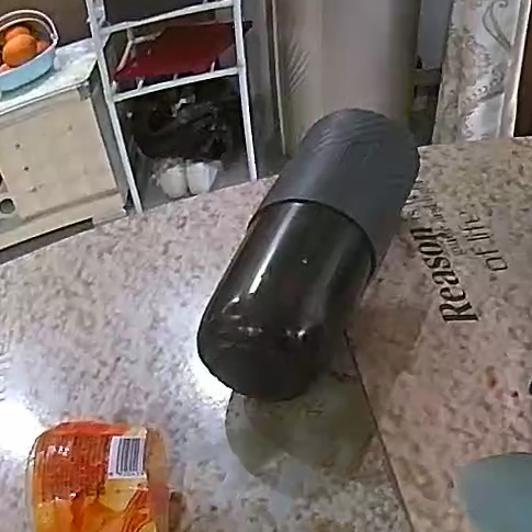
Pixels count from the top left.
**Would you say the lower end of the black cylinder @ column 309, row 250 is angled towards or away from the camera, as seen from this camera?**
Towards.

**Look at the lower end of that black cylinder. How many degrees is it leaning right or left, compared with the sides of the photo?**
Left by 26°.

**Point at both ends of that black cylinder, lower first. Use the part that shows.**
column 244, row 397 and column 384, row 110

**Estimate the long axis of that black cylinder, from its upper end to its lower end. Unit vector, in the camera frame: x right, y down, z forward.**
[-0.36, 0.76, -0.54]

